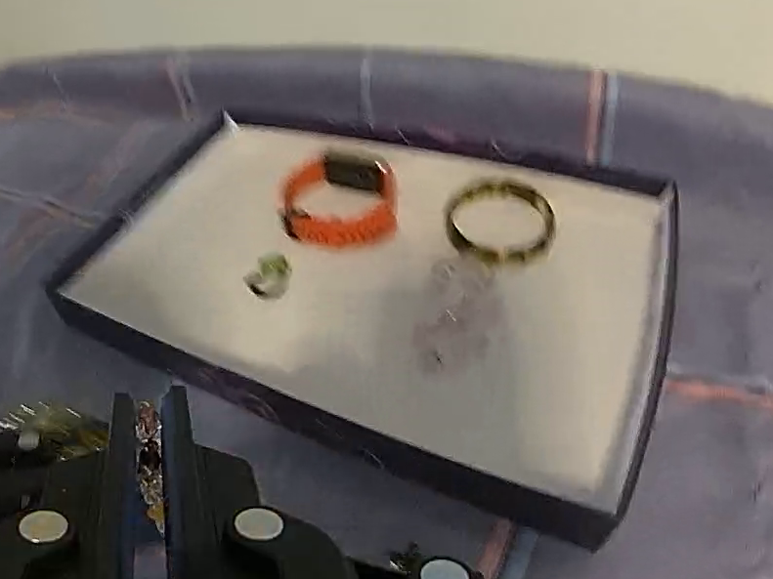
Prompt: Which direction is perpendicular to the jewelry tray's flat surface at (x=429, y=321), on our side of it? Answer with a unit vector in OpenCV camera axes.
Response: [-0.07, -0.68, -0.73]

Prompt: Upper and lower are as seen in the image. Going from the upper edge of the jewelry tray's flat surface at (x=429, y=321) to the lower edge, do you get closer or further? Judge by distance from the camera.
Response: Closer

